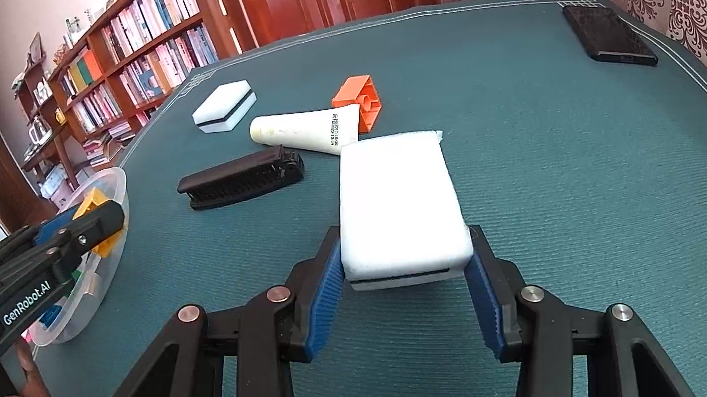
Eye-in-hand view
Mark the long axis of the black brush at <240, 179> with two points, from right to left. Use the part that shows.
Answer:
<302, 159> and <180, 200>
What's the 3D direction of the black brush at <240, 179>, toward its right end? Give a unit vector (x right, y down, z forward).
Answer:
(0.95, -0.28, -0.14)
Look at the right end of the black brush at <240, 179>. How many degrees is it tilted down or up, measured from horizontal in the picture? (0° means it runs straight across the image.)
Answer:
18 degrees up.
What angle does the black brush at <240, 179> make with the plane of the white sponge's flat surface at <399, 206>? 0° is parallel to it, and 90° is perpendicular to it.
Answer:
5 degrees.
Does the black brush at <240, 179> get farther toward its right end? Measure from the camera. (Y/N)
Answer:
N
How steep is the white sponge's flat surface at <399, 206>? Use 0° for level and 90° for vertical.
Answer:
10 degrees.
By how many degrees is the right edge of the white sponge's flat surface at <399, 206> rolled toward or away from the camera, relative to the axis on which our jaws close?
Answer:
4 degrees toward the camera.
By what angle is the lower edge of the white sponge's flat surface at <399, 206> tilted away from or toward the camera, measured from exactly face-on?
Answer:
32 degrees toward the camera.
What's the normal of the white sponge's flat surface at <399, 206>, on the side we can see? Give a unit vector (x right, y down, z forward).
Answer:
(-0.19, -0.55, -0.81)
